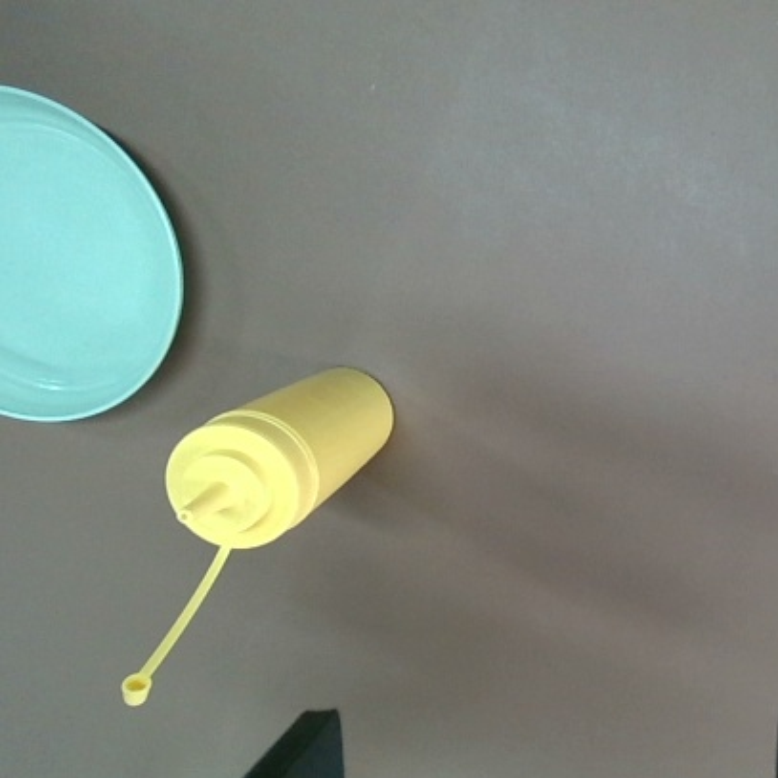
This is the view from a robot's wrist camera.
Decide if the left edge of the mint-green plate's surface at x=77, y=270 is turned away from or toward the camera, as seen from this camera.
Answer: away
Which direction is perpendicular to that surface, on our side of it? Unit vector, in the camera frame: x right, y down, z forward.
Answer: x=-0.31, y=0.17, z=-0.94
